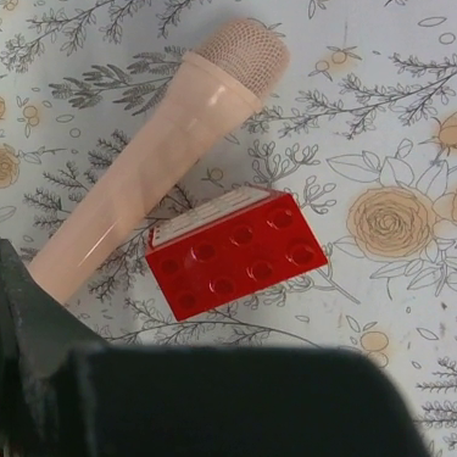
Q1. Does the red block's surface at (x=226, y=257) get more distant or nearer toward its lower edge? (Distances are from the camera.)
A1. more distant

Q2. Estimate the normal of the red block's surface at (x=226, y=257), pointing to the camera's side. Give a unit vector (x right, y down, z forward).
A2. x=0.13, y=0.11, z=-0.98

